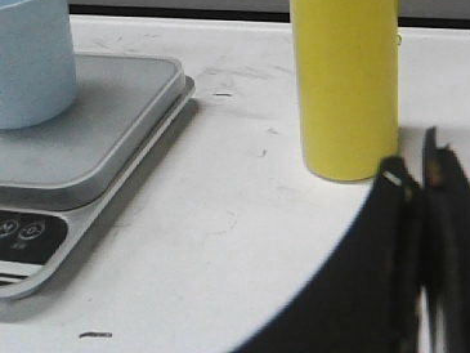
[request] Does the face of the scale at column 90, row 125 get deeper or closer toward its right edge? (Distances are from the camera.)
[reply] Closer
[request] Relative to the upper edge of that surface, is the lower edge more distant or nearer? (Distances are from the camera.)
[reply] Nearer
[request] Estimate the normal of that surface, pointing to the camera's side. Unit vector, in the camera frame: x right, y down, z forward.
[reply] [-0.12, -0.77, -0.62]
